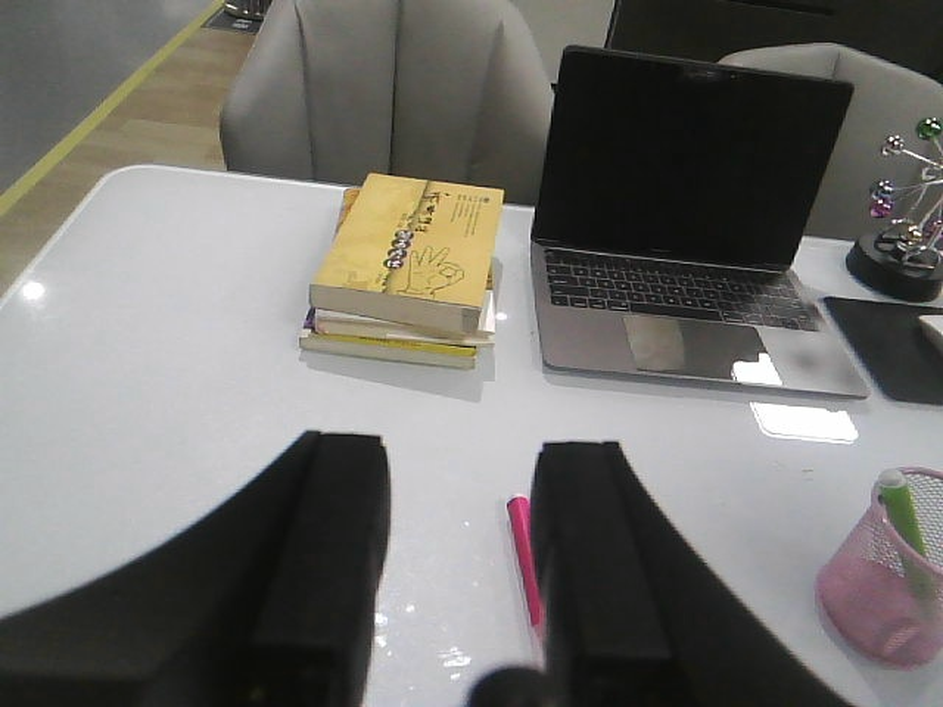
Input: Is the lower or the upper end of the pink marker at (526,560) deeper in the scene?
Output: Upper
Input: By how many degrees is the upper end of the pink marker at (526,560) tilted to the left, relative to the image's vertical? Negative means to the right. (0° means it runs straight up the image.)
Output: 9
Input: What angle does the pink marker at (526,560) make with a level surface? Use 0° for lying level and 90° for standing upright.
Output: 0 deg
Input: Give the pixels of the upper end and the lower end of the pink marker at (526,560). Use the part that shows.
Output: (515,495) and (537,628)
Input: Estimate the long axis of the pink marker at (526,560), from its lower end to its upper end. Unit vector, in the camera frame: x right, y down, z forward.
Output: x=-0.09, y=-0.67, z=0.74
